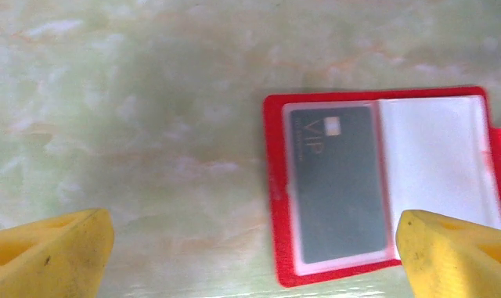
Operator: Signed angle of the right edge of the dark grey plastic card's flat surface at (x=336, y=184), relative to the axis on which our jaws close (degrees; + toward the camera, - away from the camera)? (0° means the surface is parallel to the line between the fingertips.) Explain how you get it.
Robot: Normal (right, down, forward): [0.20, -0.02, -0.98]
Line between the fingertips: [1.00, 0.01, -0.02]
Result: -12
